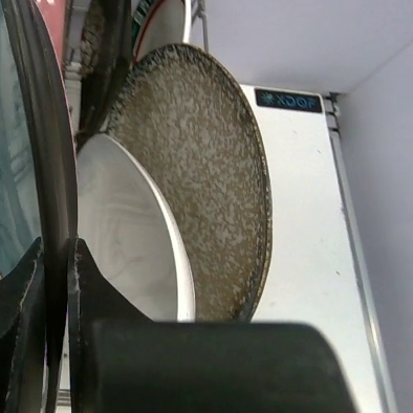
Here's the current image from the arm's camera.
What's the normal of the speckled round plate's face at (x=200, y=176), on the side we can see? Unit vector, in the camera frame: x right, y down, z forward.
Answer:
x=-0.82, y=0.05, z=-0.57
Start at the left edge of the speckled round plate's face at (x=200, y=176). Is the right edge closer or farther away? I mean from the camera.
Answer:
closer
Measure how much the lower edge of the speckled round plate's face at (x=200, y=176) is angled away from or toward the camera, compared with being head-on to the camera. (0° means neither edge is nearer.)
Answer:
2 deg away from the camera
